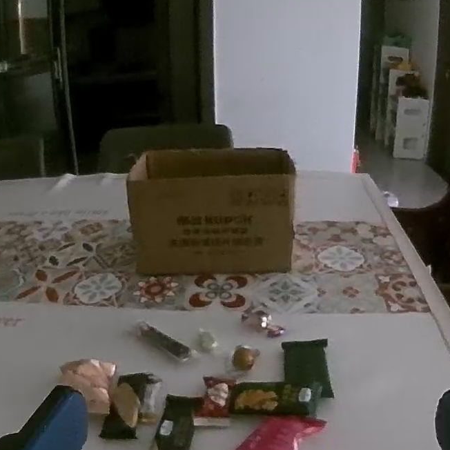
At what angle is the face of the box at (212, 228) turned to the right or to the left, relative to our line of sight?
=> to the left by 3 degrees
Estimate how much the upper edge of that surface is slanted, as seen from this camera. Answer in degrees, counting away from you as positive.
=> -27
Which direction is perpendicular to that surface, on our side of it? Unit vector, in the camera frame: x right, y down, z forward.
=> [-0.02, 0.45, -0.89]
